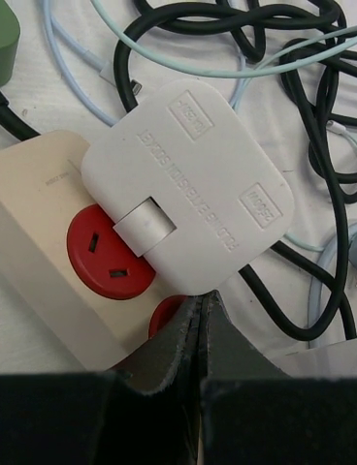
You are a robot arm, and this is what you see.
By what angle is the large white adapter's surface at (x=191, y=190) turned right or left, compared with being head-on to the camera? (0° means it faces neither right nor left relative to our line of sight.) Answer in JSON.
{"direction": "left", "degrees": 5}
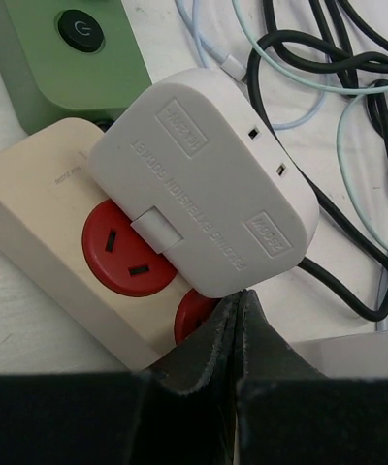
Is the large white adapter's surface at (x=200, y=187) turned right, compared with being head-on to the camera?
No
